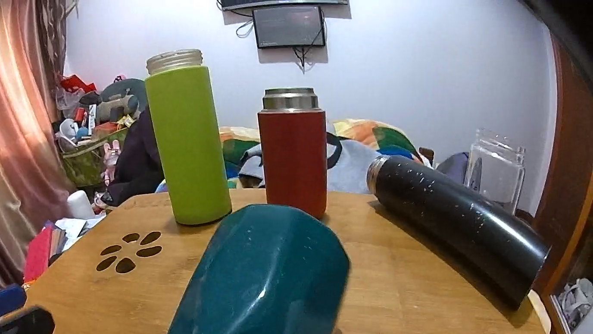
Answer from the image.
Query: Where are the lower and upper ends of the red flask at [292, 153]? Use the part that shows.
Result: [297, 219] and [284, 88]
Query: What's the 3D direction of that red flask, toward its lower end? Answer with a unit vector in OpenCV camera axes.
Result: (0.06, 0.96, 0.26)
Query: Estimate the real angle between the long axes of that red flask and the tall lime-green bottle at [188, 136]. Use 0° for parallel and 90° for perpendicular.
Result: 2°.
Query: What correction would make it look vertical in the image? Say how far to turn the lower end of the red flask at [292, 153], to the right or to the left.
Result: Turn it 6° to the left.
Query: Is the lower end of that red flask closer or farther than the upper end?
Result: Farther.
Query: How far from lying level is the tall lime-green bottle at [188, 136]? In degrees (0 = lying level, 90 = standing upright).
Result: 90°.
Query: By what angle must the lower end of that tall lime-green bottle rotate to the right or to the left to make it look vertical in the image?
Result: Turn it 11° to the left.
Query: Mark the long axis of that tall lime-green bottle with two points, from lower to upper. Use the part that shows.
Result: [206, 222] and [173, 51]
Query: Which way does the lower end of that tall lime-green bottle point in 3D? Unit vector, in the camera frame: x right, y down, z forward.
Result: (0.03, 0.96, 0.27)
